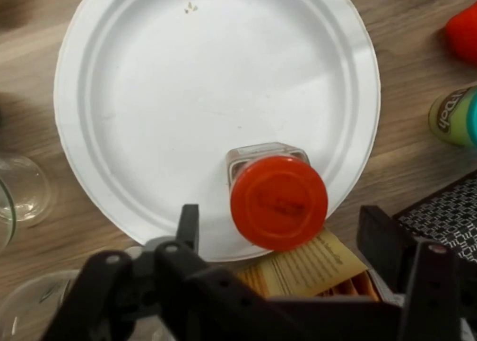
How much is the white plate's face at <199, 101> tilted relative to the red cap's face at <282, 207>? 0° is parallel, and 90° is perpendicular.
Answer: 4 degrees
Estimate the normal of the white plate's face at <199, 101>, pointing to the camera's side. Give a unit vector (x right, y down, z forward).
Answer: x=0.07, y=0.14, z=-0.99
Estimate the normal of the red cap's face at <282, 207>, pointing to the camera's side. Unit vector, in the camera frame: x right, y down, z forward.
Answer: x=0.04, y=0.19, z=-0.98
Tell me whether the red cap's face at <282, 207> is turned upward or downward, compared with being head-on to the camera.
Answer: down
